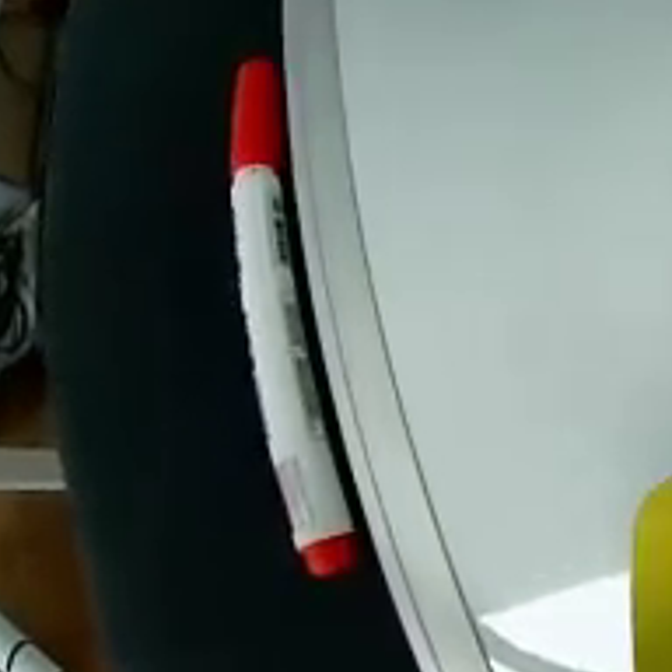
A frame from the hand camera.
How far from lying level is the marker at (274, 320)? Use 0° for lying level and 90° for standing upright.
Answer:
1 deg
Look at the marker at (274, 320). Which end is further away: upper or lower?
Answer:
upper
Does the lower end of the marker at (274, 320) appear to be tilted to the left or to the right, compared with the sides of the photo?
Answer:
right
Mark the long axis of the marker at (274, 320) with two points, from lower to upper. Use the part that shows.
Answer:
(334, 575) and (255, 60)
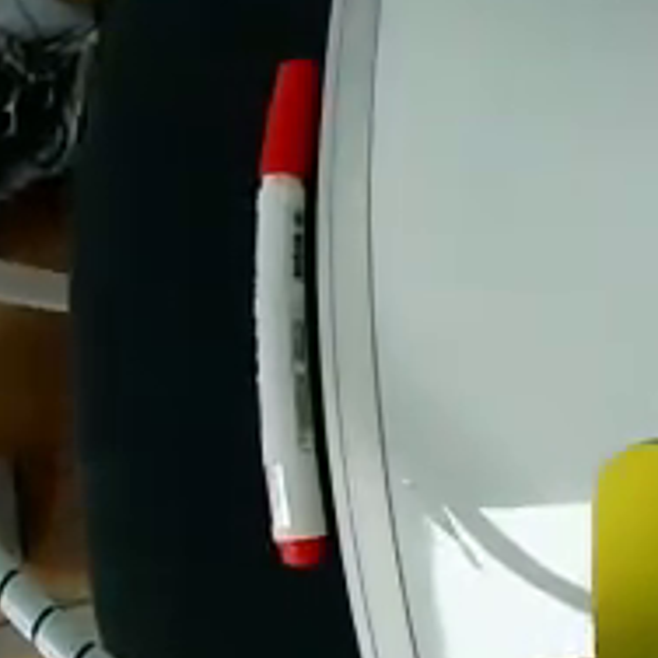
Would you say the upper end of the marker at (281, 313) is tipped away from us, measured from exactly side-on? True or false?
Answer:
true
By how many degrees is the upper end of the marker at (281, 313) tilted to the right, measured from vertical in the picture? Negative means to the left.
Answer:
-1
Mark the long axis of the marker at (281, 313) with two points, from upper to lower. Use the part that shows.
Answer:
(295, 60) and (303, 566)
